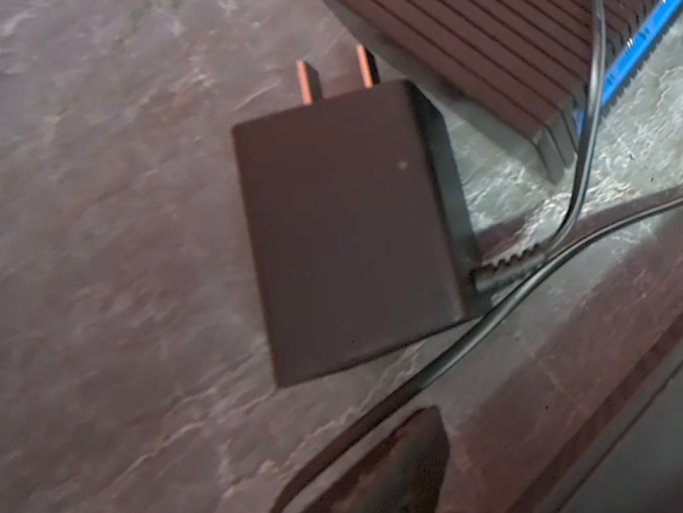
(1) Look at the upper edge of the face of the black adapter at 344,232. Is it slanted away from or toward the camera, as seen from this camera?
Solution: Away
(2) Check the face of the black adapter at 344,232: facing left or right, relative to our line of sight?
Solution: Left
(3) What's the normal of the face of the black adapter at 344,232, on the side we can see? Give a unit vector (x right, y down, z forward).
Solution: (-0.44, -0.10, -0.89)
